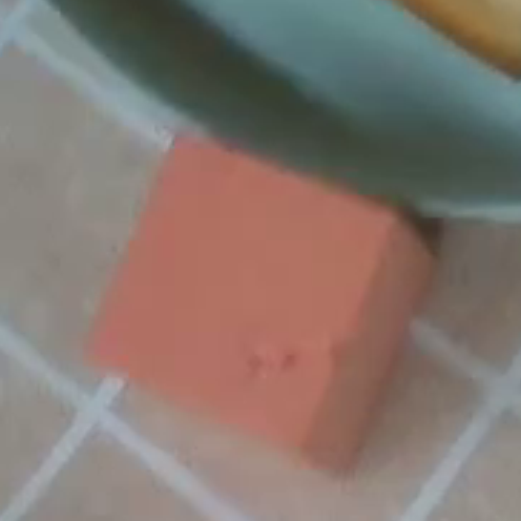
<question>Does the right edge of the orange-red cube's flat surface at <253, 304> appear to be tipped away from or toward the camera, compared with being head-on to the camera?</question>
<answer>toward</answer>
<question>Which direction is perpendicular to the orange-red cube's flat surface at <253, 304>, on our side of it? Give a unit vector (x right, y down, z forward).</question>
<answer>[-0.23, -0.15, -0.96]</answer>
